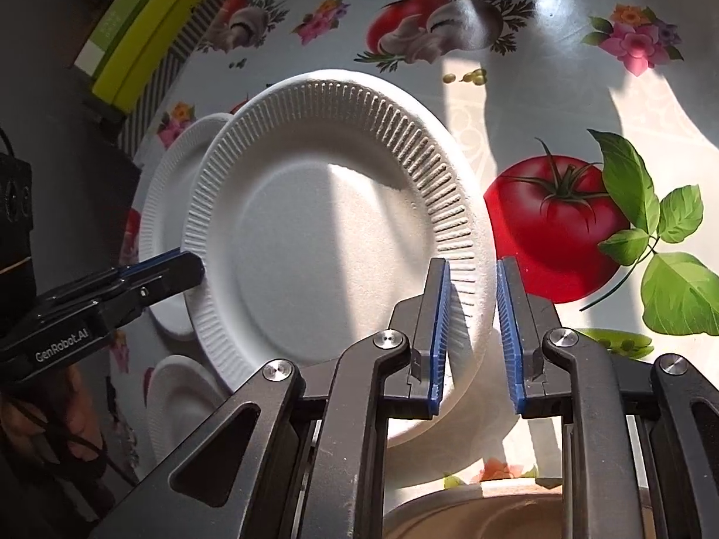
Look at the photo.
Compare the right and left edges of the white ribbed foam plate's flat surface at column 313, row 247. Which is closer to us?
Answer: The right edge
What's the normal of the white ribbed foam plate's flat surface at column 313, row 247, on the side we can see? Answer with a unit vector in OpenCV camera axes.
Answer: (-0.48, 0.05, -0.87)
